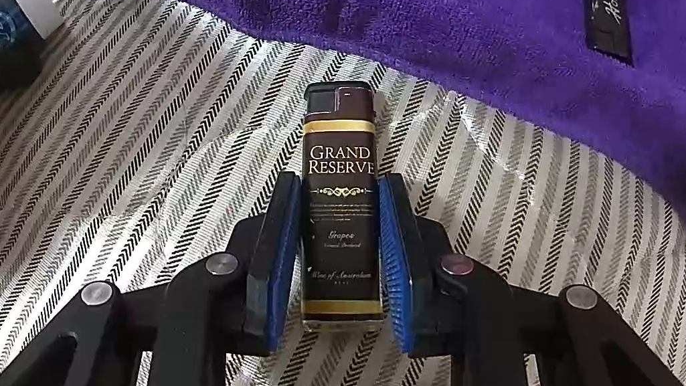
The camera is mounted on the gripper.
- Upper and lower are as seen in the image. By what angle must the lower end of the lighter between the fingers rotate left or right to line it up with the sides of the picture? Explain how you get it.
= Ends: lower (342, 326); upper (335, 81)
Result: turn it 1 deg left
